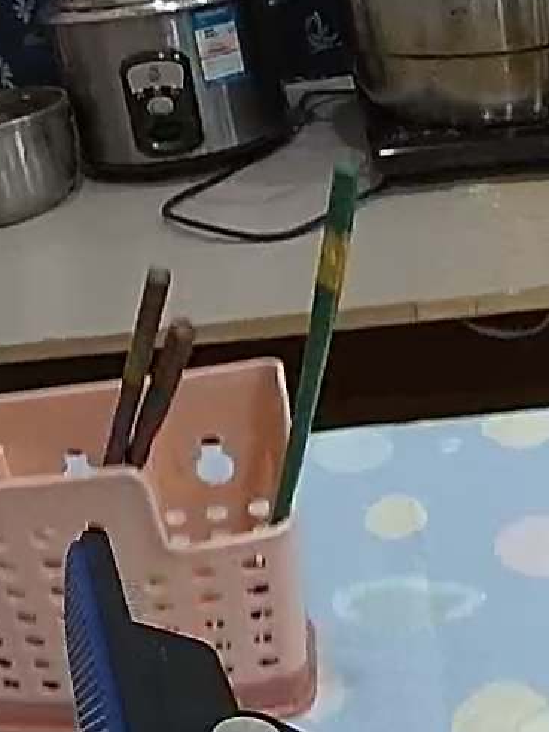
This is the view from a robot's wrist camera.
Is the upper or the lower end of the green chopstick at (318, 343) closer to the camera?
upper

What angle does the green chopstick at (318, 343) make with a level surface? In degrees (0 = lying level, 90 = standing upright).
72 degrees

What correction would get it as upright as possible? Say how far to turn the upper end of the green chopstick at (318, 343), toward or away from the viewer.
turn it away from the viewer by 8 degrees

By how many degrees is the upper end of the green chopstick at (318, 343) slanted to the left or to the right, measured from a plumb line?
right by 16 degrees

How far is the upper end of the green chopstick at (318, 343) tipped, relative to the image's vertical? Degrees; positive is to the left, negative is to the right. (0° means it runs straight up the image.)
-11

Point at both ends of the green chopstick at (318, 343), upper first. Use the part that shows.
(348, 161) and (278, 523)

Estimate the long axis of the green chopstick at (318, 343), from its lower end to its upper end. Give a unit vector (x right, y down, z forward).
x=0.14, y=-0.79, z=-0.60

